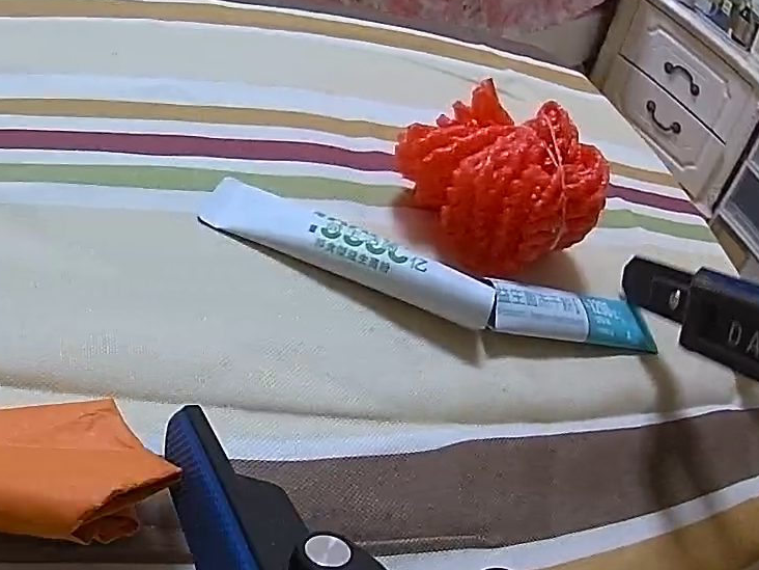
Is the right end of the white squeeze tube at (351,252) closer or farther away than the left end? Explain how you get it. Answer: Ends: right (493,313); left (204,196)
Axis, left to right (right, down, forward): x=0.93, y=0.37, z=-0.08
Result: closer
